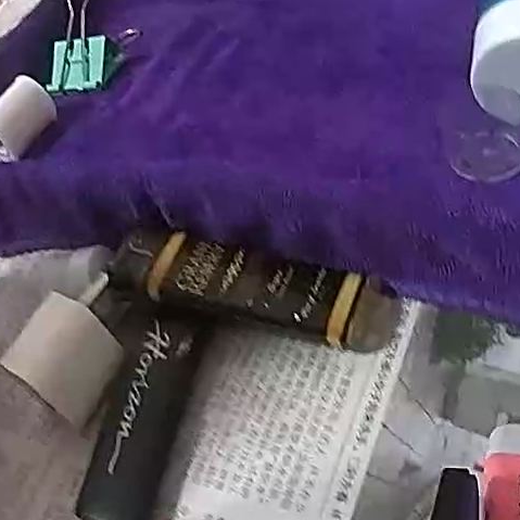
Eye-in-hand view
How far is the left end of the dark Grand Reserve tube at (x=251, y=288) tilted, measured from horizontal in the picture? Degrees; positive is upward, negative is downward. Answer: 12
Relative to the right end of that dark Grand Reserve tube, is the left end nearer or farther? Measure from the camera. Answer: farther
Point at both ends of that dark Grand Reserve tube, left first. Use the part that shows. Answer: (x=111, y=257) and (x=393, y=317)
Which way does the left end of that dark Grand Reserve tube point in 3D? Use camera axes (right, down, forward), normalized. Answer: x=-0.92, y=-0.19, z=0.33
